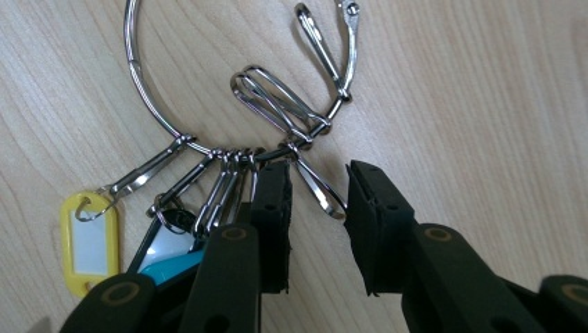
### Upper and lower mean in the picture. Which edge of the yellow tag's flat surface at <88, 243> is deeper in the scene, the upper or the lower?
the lower edge

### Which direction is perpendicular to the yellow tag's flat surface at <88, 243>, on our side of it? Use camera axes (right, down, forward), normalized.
(0.04, 0.17, -0.98)

